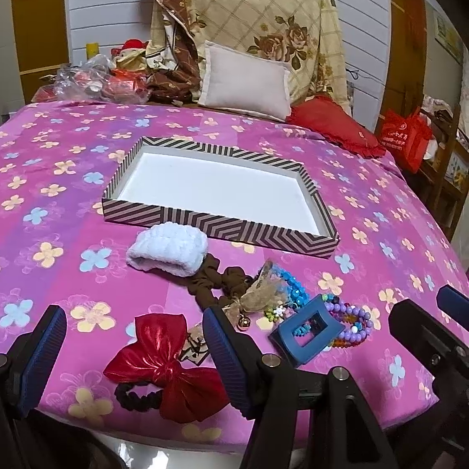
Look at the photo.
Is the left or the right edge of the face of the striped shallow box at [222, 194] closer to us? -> left
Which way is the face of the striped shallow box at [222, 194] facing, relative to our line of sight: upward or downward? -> up
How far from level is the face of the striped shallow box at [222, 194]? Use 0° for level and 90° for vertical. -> 1°
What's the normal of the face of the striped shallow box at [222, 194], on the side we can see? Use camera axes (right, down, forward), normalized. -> x=0.24, y=-0.72, z=-0.65
